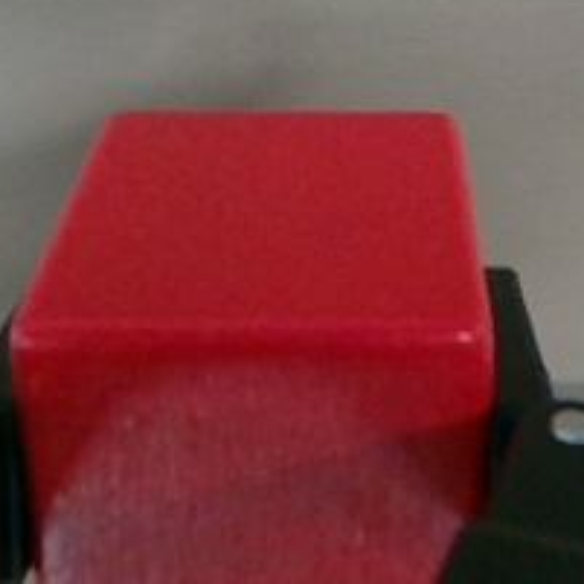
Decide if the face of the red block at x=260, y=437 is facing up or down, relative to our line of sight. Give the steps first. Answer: Normal (right, down, forward): [-0.07, 0.54, -0.84]
Result: Down
